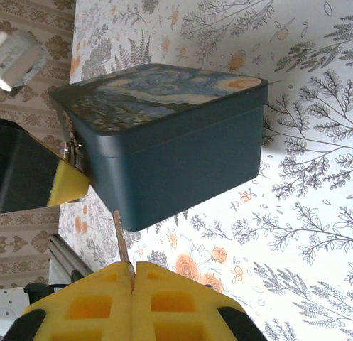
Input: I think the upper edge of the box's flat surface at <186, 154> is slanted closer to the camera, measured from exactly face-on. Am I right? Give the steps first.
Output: Normal (right, down, forward): (0.56, 0.45, -0.70)
Result: Yep.
